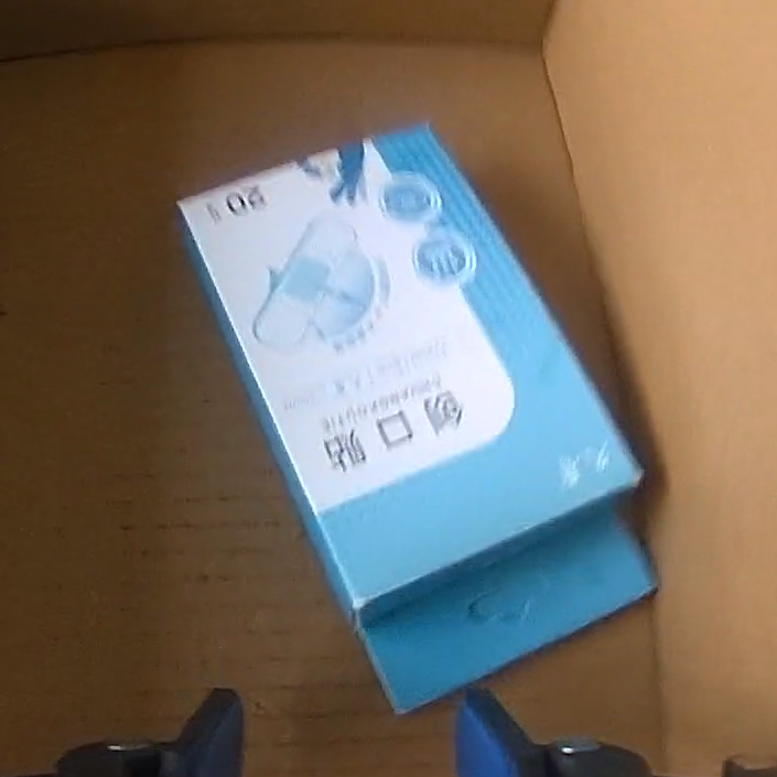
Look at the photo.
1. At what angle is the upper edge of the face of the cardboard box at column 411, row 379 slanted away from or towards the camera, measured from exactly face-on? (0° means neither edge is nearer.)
away from the camera by 23°
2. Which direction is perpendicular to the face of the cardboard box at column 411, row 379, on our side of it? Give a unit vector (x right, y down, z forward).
[0.05, -0.38, -0.92]
